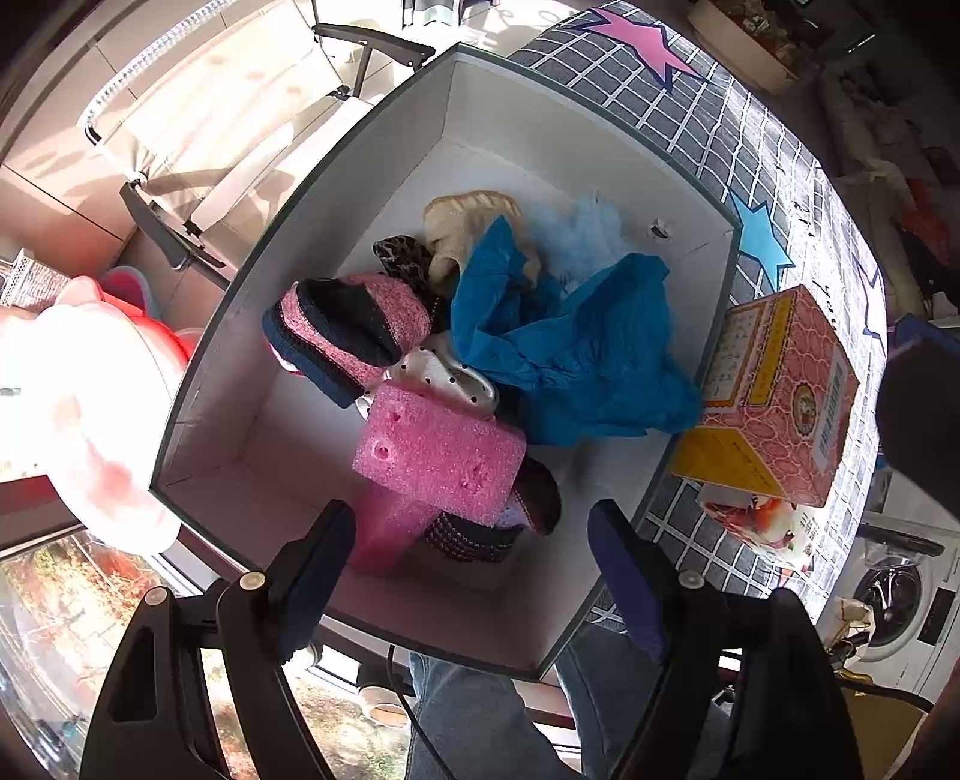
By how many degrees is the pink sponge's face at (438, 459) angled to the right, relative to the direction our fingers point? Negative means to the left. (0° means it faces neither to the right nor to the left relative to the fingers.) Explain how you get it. Normal (right, down, forward): (0.06, 0.04, -1.00)
Fingers: (-0.04, -0.22, 0.98)
Result: 1
